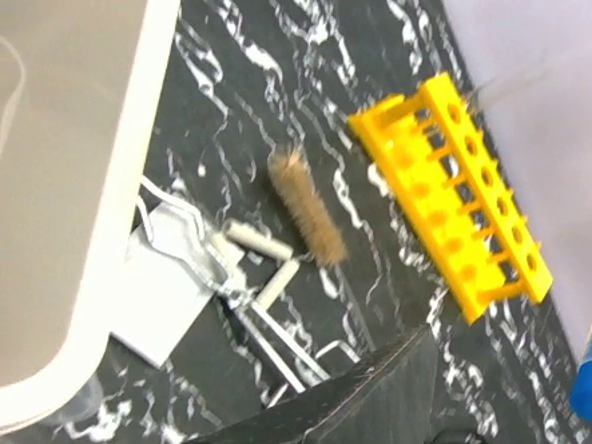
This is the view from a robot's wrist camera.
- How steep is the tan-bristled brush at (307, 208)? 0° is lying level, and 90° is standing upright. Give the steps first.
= Ends: lower (334, 265); upper (279, 149)
Axis, upper to lower (right, down, forward): (0.40, 0.91, 0.08)
Up: (0.60, -0.29, -0.74)
Result: 5 degrees
